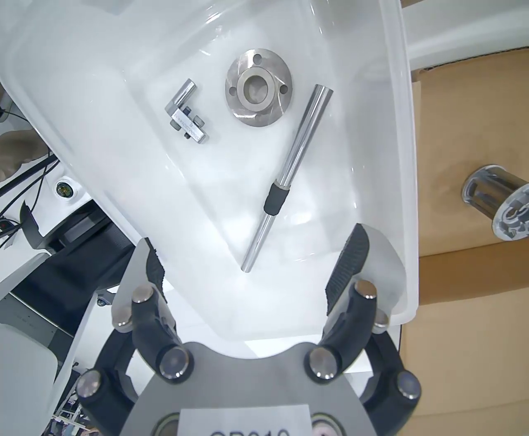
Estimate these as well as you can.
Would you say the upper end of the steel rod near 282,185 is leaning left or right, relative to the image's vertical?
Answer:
right
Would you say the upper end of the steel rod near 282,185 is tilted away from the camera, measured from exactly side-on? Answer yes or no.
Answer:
no
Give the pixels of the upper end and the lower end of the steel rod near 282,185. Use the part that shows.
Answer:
325,86 and 243,271
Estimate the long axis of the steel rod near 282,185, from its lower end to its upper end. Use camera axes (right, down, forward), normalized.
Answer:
x=0.33, y=-0.76, z=-0.57
